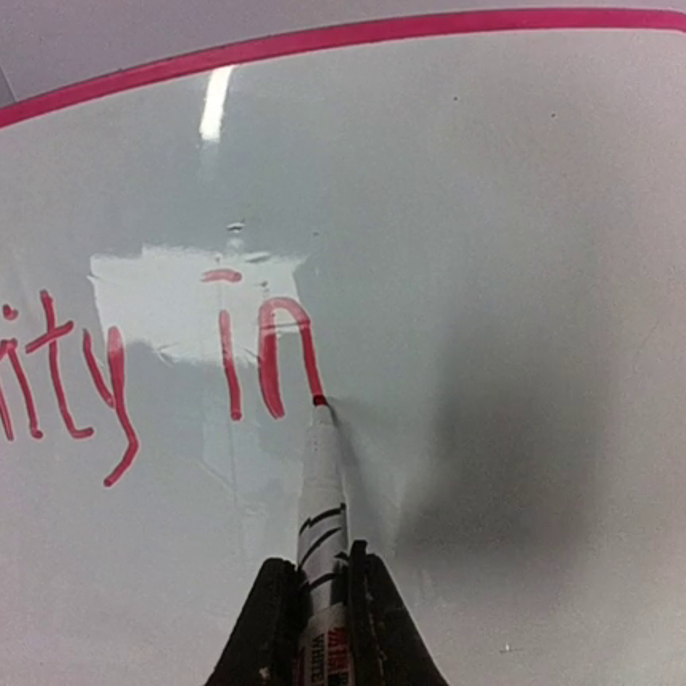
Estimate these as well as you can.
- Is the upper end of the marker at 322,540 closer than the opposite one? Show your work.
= Ends: upper 322,395; lower 322,685
Axis, lower to upper (right, down, forward): x=-0.04, y=-0.32, z=0.95
Result: Nope
